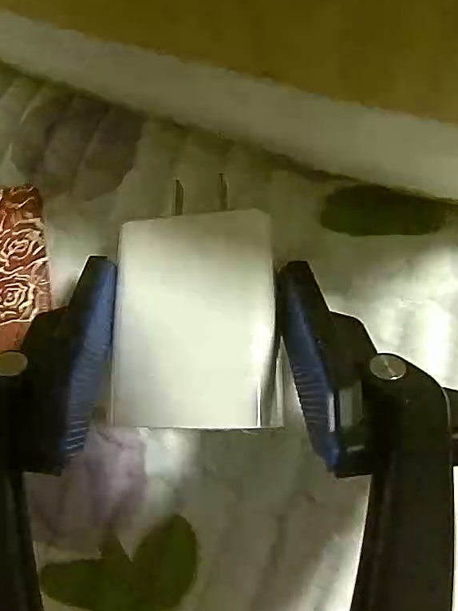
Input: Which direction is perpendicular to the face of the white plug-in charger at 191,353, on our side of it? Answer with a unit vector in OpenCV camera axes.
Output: (-0.19, -0.15, -0.97)
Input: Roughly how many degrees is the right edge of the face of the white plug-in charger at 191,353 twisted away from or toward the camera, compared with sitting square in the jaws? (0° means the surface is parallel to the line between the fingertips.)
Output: Toward by 14°.
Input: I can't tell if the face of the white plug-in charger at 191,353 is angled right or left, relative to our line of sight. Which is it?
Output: Left.
